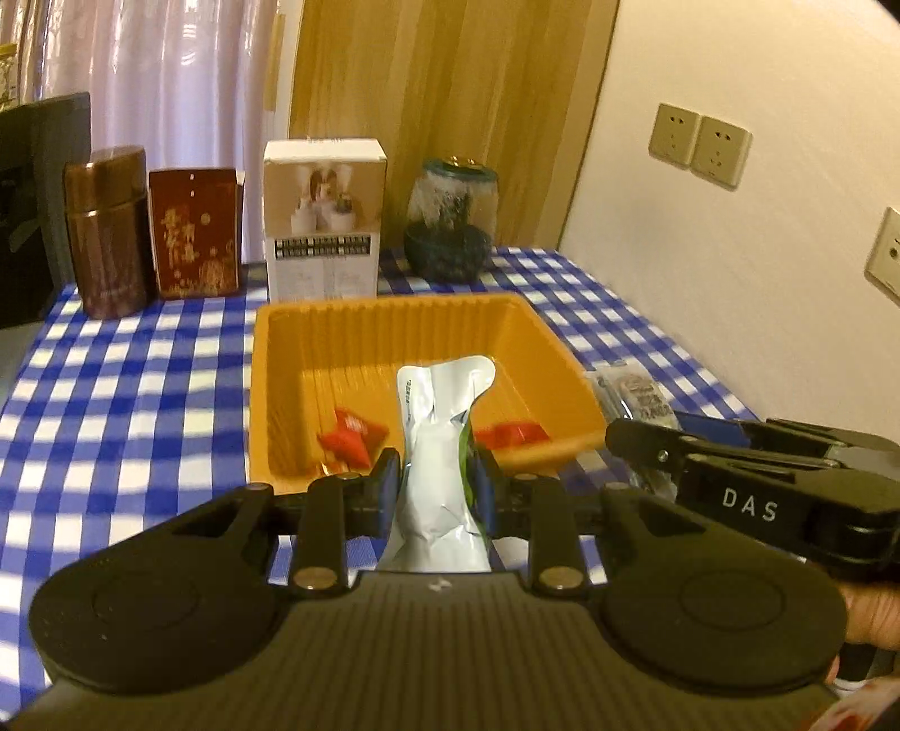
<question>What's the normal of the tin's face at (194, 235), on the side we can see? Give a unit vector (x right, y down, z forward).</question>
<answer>x=0.38, y=0.61, z=-0.70</answer>
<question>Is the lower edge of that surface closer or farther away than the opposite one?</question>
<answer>farther away</answer>
